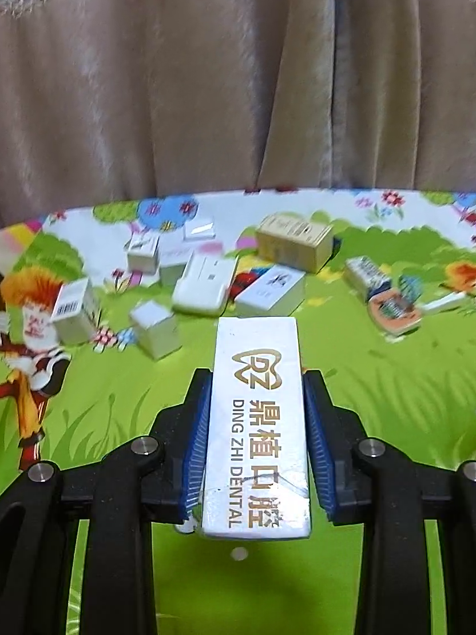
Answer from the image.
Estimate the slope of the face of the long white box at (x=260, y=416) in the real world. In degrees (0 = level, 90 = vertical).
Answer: 13°.
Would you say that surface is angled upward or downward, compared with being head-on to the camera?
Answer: Upward.
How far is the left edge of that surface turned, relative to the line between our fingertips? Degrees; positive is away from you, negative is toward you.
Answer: 2
